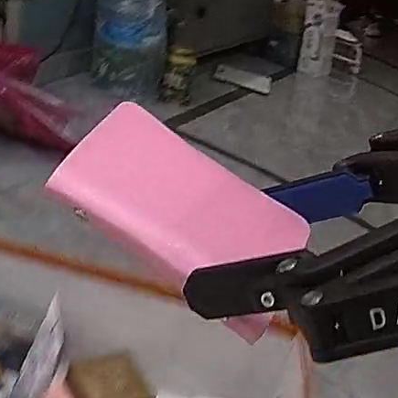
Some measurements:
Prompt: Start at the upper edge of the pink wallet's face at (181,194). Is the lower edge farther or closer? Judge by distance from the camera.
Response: closer

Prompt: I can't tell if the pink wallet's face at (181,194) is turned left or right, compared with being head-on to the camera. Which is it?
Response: right

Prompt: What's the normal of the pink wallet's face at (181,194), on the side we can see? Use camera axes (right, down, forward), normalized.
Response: x=0.40, y=-0.66, z=-0.63

